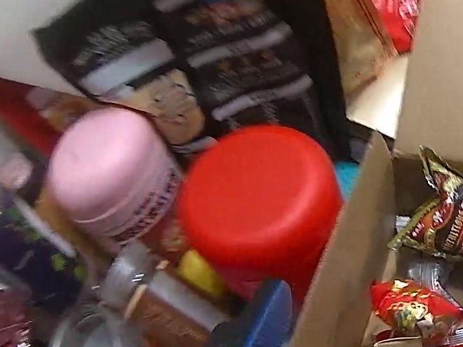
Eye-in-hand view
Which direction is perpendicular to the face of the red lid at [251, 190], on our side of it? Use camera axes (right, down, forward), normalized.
x=-0.33, y=-0.55, z=-0.77
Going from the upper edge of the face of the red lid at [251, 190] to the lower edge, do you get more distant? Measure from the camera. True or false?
False.
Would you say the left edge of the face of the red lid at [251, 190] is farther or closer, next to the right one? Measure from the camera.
Farther.
